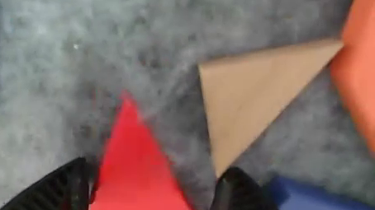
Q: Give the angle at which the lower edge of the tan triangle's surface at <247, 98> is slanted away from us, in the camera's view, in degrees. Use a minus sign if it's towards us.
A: 22
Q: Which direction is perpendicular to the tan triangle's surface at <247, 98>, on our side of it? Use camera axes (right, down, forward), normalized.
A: [0.04, 0.39, -0.92]
